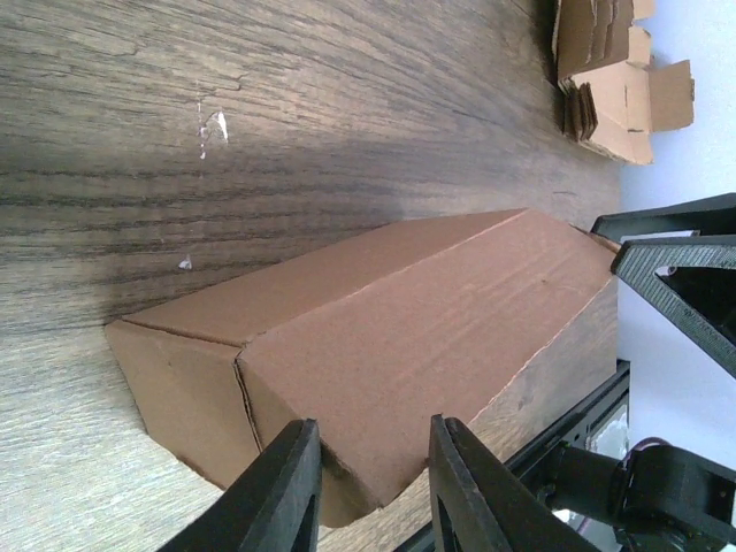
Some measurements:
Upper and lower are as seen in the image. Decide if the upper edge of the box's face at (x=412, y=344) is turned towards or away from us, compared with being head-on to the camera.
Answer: away
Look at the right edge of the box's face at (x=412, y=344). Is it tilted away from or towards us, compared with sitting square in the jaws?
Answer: away
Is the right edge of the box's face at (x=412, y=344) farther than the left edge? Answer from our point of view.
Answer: yep
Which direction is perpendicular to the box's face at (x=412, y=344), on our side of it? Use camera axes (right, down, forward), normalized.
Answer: (0.26, -0.77, -0.58)
